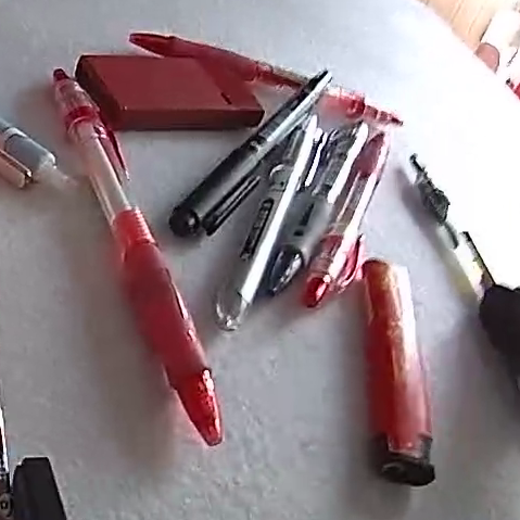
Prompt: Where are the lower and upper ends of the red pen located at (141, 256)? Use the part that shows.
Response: (211, 447) and (58, 69)

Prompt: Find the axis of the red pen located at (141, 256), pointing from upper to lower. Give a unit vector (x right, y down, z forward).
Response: [0.40, 0.75, -0.53]

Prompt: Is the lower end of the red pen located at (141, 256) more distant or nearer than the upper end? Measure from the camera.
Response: Nearer.

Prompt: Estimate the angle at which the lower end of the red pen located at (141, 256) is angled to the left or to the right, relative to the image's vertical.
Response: 22 deg to the right.

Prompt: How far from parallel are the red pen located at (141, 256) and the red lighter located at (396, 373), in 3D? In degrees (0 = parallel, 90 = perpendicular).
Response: 26 deg.

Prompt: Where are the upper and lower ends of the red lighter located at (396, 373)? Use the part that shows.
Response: (380, 258) and (404, 488)

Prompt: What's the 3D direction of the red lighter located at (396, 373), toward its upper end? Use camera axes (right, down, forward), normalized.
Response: [0.00, -0.68, 0.73]

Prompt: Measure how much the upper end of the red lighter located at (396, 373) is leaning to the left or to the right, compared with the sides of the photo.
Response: 6 deg to the left.

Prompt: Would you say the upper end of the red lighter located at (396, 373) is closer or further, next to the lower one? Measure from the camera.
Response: Further.

